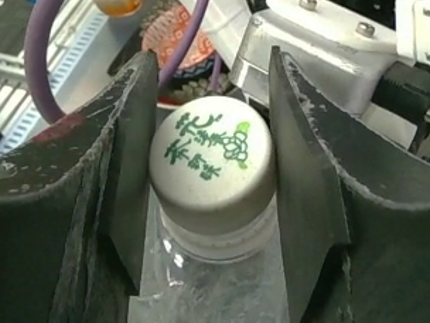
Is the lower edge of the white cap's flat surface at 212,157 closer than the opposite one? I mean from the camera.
Yes.
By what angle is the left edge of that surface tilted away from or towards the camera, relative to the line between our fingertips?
8° away.
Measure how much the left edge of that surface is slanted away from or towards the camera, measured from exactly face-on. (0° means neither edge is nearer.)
10° away.
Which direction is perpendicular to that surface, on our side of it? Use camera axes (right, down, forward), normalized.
x=-0.15, y=-0.48, z=-0.86
